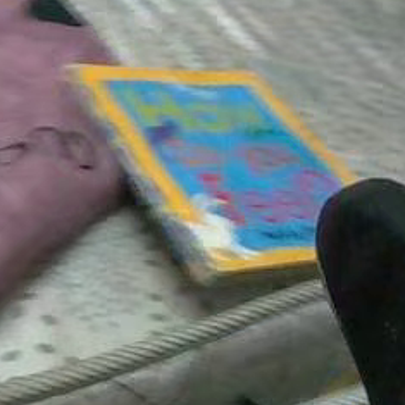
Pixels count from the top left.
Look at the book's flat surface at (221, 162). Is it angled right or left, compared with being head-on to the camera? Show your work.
Normal (right, down, forward): x=0.41, y=-0.73, z=-0.54
Result: right

